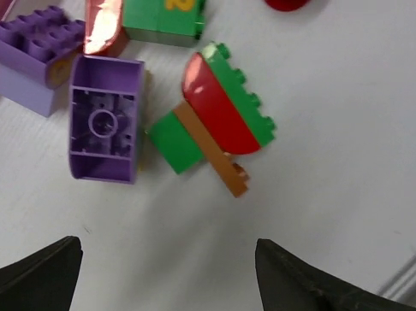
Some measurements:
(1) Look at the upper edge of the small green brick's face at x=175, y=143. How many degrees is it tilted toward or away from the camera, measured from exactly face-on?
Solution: 5 degrees toward
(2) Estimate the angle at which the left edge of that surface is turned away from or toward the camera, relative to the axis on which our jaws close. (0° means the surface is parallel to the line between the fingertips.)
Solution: 2 degrees toward
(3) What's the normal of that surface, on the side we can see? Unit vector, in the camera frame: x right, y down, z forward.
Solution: x=0.10, y=0.12, z=-0.99
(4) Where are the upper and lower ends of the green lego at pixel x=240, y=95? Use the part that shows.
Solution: x=208, y=45 and x=270, y=142
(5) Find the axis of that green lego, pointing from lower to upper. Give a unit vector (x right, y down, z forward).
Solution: x=-0.56, y=-0.81, z=-0.15
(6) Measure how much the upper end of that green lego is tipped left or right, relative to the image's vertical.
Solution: 32 degrees left
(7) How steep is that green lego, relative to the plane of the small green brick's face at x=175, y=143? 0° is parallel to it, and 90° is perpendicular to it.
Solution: 1 degree
